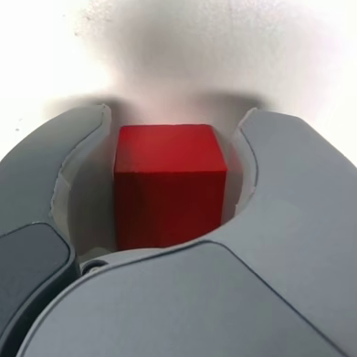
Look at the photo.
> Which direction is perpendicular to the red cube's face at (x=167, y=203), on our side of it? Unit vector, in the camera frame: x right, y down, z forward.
(0.11, 0.44, -0.89)
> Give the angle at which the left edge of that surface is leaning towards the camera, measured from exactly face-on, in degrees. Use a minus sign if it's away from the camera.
5
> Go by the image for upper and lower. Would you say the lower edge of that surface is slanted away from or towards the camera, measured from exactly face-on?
away
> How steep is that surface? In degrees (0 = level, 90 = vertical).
6 degrees
